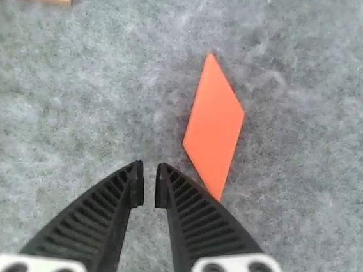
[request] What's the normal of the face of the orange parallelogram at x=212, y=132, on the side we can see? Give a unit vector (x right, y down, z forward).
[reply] [0.08, 0.08, -0.99]
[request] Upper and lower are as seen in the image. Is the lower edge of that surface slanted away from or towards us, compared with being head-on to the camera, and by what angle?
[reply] Away from us by 4 deg.
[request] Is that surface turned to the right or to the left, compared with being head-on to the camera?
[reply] To the right.
